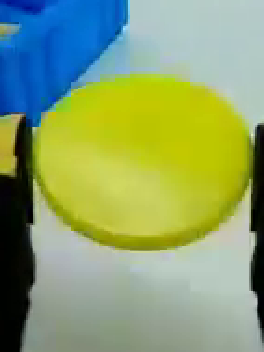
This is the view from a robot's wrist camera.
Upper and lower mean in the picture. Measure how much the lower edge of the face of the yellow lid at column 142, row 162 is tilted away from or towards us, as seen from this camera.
30° towards
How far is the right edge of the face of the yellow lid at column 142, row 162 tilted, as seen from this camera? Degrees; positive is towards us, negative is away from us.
-1
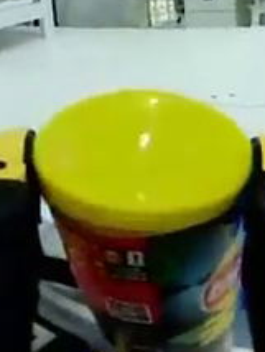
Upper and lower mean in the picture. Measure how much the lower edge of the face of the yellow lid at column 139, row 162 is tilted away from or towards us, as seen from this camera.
40° towards
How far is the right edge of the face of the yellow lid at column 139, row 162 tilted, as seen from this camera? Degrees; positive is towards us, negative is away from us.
-2
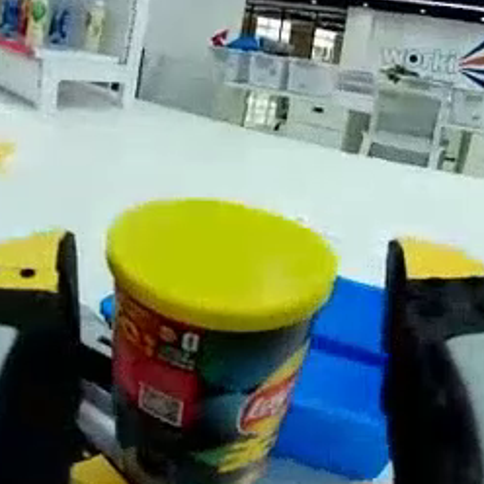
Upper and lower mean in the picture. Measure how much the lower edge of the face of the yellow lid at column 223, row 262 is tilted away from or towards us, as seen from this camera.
51° towards
